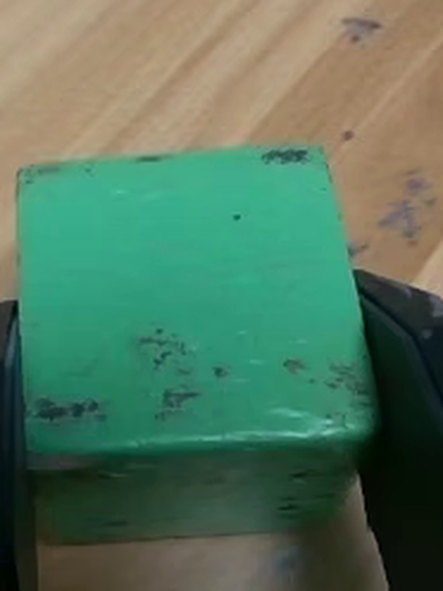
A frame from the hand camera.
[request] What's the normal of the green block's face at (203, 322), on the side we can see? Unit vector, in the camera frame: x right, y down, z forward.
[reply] [0.06, -0.49, -0.87]
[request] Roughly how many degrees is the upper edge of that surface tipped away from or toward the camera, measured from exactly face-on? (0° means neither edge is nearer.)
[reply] away by 28°
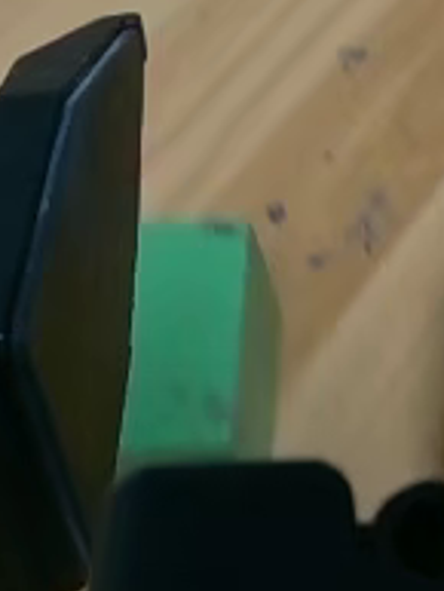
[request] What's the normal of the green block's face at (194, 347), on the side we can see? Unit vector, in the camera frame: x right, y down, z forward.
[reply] [-0.13, -0.43, -0.89]
